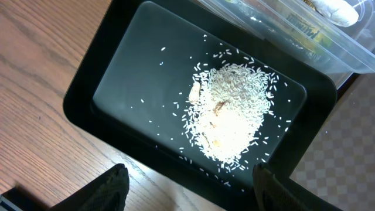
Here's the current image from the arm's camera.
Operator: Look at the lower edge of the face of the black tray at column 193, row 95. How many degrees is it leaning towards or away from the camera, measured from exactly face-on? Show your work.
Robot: Normal (right, down, forward): x=-0.06, y=0.06, z=-1.00
Result: 1° away from the camera
